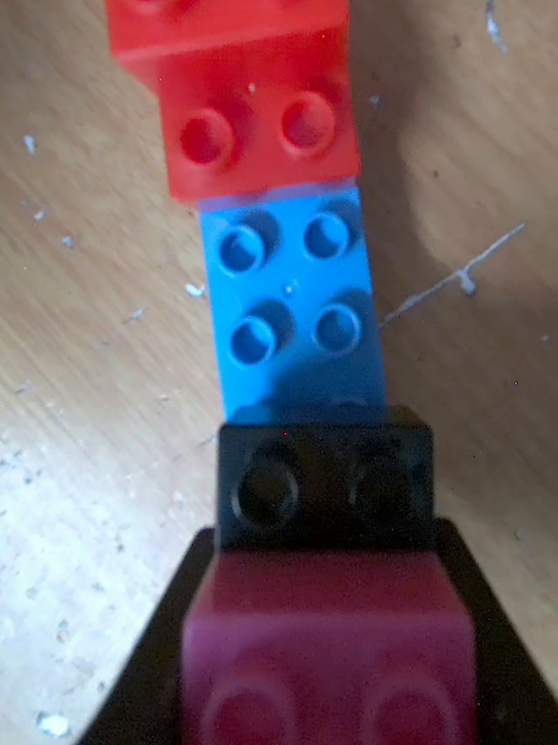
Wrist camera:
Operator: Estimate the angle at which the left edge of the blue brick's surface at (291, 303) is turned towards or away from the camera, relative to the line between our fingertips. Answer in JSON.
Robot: {"direction": "away", "degrees": 4}
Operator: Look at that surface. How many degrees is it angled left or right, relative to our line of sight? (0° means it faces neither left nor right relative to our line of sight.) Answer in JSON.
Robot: {"direction": "left", "degrees": 5}
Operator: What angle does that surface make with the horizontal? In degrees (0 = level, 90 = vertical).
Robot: 1°.
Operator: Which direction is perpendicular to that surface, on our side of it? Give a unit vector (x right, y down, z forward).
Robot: x=-0.11, y=0.19, z=-0.98
